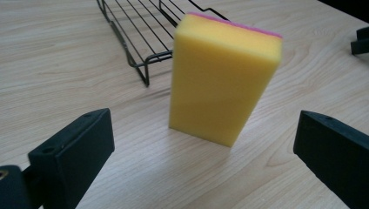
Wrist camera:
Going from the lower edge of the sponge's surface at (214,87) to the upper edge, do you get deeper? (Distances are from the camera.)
No.
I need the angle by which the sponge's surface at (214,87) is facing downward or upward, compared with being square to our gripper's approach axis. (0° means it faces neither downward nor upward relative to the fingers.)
Downward by 30 degrees.
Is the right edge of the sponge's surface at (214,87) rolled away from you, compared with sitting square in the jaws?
No.
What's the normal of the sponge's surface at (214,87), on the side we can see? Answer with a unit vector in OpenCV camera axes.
(-0.28, 0.71, -0.65)
